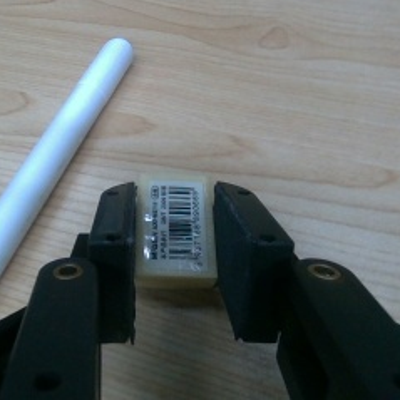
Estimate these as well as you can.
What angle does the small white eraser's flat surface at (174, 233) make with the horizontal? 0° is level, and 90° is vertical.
5 degrees.
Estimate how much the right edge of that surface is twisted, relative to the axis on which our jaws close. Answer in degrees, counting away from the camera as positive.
1
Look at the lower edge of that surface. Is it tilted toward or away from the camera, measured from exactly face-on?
Toward.
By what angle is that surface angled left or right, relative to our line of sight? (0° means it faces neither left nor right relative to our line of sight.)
7 degrees right.
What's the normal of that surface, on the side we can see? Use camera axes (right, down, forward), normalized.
x=0.17, y=-0.45, z=-0.88
